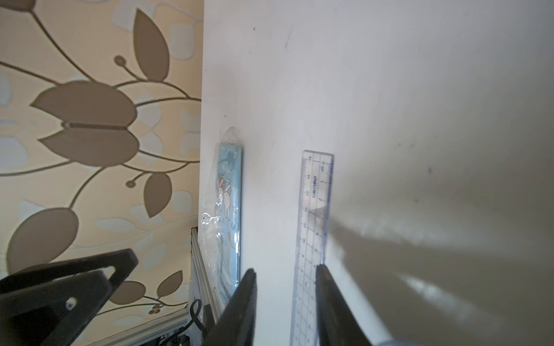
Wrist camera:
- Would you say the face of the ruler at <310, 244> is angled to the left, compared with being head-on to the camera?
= yes
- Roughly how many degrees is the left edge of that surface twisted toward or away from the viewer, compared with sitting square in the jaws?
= away from the viewer by 56°
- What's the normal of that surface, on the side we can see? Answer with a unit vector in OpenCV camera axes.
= [-0.84, 0.05, -0.54]
